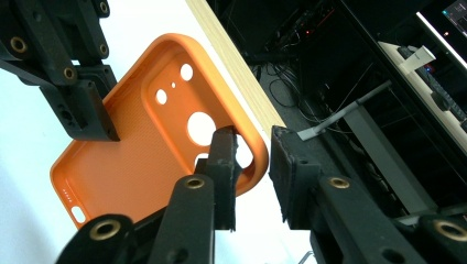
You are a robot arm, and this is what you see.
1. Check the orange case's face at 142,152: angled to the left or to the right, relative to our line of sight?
left
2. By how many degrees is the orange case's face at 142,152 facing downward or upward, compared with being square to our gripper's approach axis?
3 degrees up
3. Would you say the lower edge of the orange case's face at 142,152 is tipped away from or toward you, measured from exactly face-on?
away
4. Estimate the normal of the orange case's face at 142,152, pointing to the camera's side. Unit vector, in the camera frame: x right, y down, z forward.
x=-0.37, y=0.25, z=-0.90
